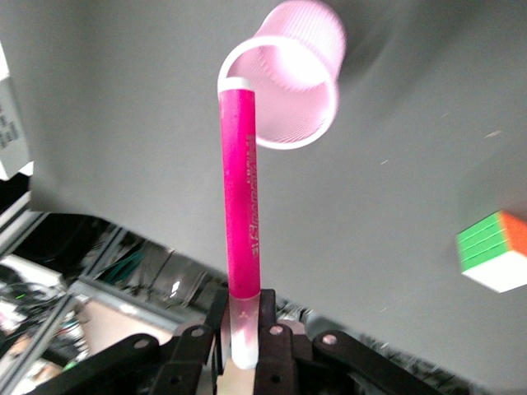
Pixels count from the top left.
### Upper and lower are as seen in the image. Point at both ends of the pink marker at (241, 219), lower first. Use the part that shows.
(248, 368) and (235, 77)

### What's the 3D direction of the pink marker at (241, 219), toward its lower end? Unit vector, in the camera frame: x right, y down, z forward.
(0.03, 0.99, 0.16)

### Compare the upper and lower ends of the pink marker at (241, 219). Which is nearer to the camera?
the upper end

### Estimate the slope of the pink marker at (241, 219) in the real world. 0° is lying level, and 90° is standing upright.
36 degrees

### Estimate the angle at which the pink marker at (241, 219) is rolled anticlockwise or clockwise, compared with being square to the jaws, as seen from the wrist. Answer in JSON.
{"direction": "anticlockwise", "degrees": 1}

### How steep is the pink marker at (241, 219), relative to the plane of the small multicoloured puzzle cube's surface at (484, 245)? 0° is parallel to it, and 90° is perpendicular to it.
28 degrees

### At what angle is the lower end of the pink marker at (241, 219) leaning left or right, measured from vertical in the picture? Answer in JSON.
{"direction": "right", "degrees": 3}

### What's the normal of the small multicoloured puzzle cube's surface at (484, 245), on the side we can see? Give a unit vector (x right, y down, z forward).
(-0.90, -0.42, -0.12)

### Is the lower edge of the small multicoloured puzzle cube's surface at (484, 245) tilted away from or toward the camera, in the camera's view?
toward

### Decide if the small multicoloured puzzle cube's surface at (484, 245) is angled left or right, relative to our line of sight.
left

